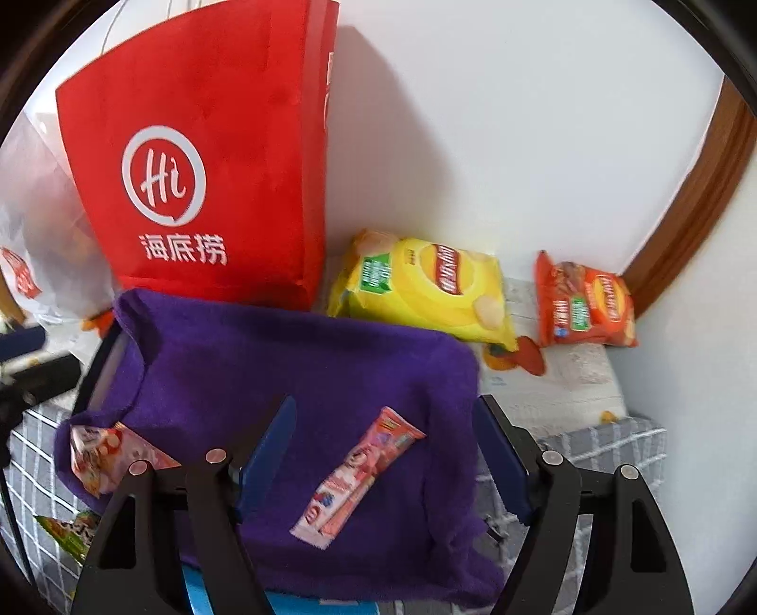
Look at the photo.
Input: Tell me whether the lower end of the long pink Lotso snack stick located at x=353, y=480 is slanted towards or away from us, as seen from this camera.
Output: towards
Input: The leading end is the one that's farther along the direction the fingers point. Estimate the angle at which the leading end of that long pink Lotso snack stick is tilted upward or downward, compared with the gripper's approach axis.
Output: up by 16 degrees
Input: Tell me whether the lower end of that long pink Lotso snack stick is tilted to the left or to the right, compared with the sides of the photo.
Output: left
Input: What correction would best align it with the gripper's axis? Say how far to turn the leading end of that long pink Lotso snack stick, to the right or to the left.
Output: turn it left by 32 degrees
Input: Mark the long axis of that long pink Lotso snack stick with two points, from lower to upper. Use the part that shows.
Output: x=301, y=541 and x=402, y=416
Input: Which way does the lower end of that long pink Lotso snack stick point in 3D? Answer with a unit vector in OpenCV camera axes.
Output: (-0.53, 0.40, -0.75)
